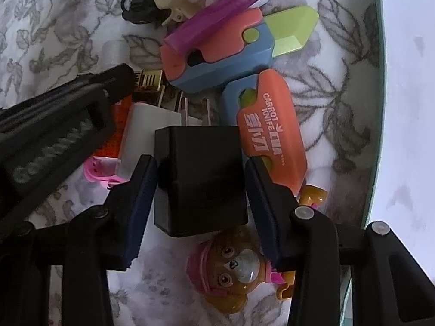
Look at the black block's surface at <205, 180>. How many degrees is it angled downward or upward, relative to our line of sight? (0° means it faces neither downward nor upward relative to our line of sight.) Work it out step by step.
Normal (right, down, forward): [0.44, -0.10, -0.89]
Result: upward by 2°
